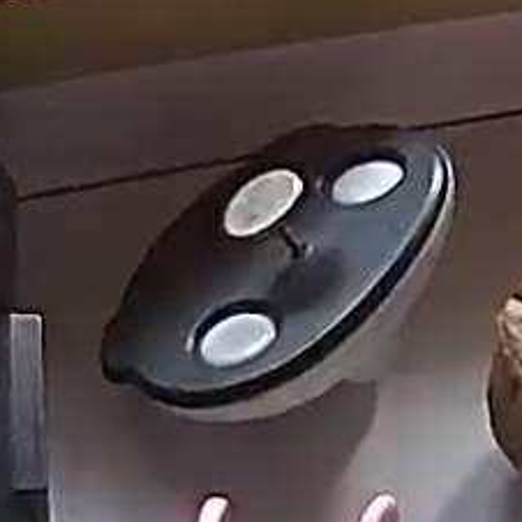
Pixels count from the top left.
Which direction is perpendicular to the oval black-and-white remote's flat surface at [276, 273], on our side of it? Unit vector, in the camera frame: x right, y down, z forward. [-0.41, -0.68, -0.61]
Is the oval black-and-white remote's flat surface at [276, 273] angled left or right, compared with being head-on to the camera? left
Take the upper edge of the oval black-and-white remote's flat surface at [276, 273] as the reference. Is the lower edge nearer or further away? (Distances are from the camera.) nearer
